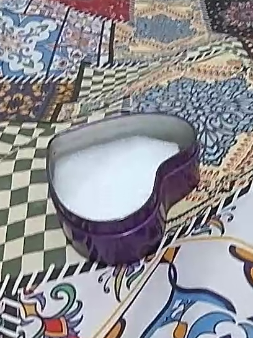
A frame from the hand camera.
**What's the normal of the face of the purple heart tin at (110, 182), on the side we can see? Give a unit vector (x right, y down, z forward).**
(-0.15, -0.79, -0.60)

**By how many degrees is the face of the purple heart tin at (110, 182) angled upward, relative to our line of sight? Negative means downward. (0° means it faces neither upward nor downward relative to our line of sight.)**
51

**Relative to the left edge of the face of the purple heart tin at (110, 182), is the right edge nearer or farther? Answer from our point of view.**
nearer

